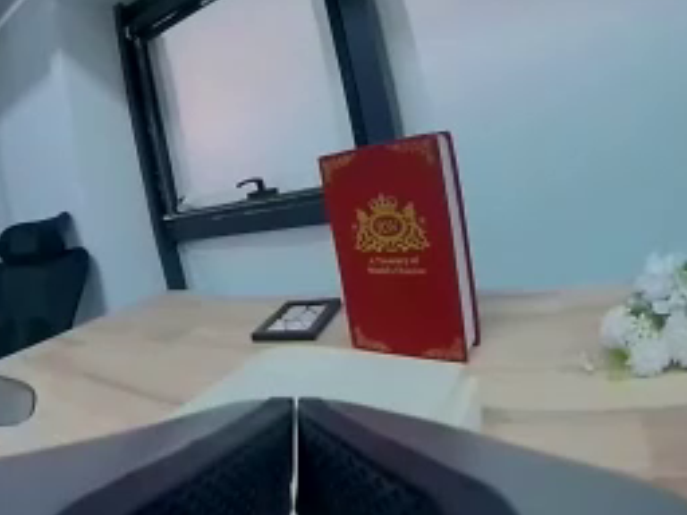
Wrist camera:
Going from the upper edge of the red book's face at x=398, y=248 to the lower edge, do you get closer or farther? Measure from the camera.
farther

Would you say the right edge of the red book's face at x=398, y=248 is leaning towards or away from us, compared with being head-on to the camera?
towards

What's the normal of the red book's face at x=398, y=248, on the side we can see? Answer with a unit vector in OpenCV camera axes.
(-0.60, 0.27, -0.75)

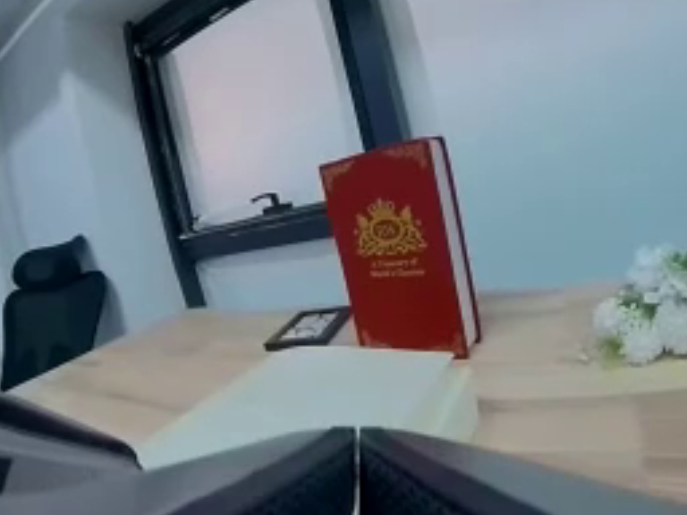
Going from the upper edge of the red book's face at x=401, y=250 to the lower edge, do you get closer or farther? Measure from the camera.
farther

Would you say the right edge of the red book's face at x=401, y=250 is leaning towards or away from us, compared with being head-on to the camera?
towards

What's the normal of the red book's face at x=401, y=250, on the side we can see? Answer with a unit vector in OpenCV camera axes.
(-0.63, 0.26, -0.73)

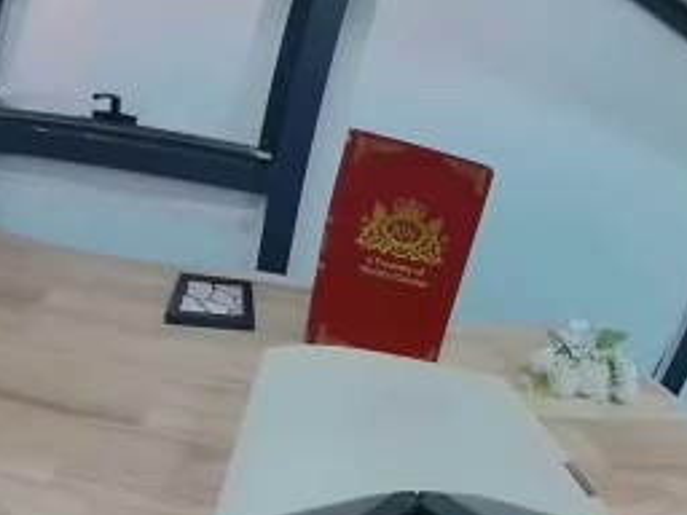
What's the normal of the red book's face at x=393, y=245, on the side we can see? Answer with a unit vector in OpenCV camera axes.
(-0.14, 0.21, -0.97)

